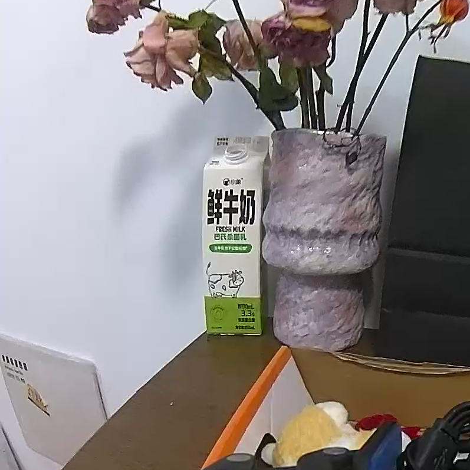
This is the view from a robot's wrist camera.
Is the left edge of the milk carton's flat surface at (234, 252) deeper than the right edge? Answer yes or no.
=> yes
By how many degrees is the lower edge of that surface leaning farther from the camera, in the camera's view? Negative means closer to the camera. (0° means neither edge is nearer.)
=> 13
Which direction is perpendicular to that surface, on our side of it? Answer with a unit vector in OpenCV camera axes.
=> (-0.23, 0.17, -0.96)
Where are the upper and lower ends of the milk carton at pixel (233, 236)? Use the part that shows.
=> (237, 136) and (236, 335)
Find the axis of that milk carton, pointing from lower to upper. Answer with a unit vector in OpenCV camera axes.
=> (-0.01, -0.99, -0.17)
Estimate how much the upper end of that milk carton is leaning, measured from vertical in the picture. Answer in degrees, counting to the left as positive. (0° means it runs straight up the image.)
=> 0
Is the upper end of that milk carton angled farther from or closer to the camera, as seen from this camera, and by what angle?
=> 10 degrees closer
